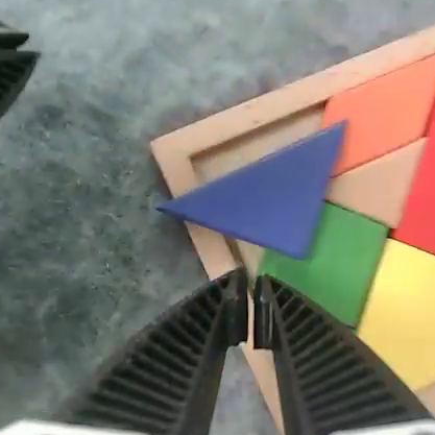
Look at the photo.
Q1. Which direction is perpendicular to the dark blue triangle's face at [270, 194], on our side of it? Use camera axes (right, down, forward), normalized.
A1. [0.02, -0.12, -0.99]

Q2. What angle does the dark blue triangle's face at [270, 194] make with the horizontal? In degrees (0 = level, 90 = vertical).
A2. 4°.

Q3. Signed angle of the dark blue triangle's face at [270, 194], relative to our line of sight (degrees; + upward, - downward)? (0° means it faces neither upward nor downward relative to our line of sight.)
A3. 10

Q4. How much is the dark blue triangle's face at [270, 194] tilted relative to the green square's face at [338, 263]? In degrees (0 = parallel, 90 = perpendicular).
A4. 8°.

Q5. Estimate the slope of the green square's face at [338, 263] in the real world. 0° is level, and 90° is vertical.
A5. 6°.

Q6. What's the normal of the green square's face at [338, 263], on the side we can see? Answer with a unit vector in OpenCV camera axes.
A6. [-0.05, -0.01, -1.00]

